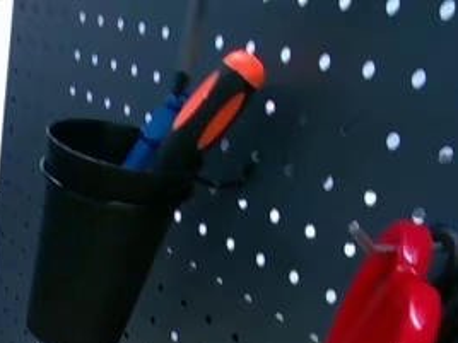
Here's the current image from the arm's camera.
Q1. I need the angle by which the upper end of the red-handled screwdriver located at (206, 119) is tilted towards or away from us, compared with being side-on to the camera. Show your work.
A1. Ends: upper (251, 54); lower (165, 179)
Axis, lower to upper (right, down, forward): x=0.57, y=-0.82, z=-0.07
Result: Towards by 2°

